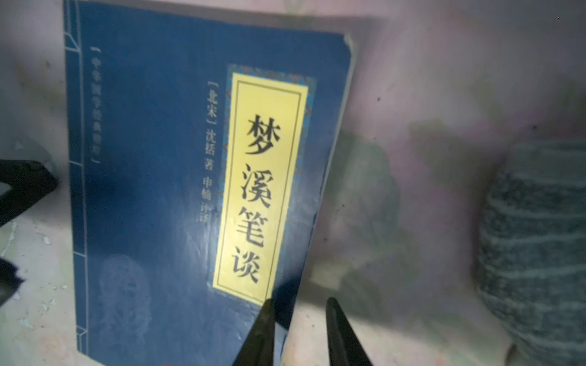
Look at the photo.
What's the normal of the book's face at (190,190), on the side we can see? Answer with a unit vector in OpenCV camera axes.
x=-0.22, y=0.18, z=-0.96
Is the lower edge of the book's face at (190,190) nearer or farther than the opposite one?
farther
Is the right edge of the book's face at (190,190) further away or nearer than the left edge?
nearer
